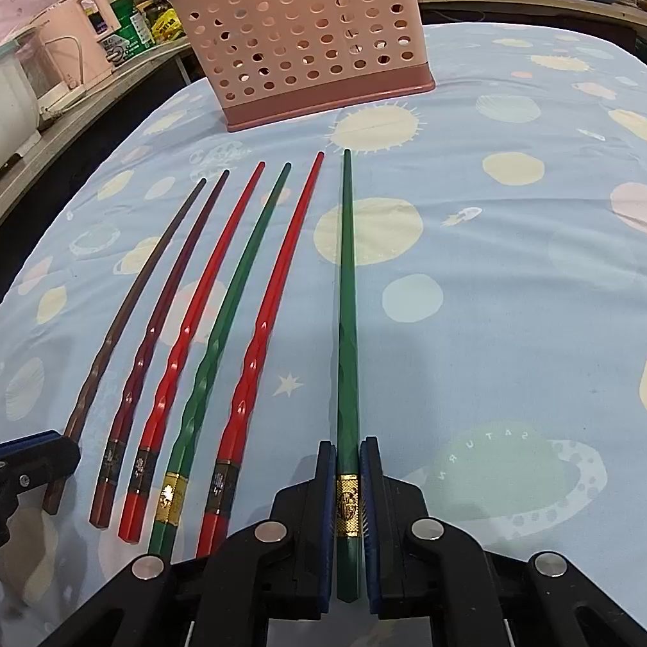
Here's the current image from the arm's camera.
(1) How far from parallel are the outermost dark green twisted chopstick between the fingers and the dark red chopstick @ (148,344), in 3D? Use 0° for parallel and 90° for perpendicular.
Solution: 5 degrees
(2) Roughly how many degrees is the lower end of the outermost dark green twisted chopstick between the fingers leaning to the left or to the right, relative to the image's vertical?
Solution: 0 degrees
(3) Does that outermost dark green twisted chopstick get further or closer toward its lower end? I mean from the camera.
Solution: closer
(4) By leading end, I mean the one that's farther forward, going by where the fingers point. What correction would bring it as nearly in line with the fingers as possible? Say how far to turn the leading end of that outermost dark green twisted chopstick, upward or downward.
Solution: turn it 41 degrees down
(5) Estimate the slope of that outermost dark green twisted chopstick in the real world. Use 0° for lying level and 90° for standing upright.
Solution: 2 degrees
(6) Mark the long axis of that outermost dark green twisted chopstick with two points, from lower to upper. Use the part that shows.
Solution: (349,601) and (347,149)
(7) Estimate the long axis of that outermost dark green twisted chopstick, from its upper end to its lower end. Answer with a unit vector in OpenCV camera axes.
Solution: [-0.03, 0.78, -0.63]
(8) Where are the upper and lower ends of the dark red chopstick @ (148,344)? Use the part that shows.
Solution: (227,170) and (98,527)
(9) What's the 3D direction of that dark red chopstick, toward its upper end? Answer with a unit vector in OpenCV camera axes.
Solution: [0.11, -0.81, 0.58]
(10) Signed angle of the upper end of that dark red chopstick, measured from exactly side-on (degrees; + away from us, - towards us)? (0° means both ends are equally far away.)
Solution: 33
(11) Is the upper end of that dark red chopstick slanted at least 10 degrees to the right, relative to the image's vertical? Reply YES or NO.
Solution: YES
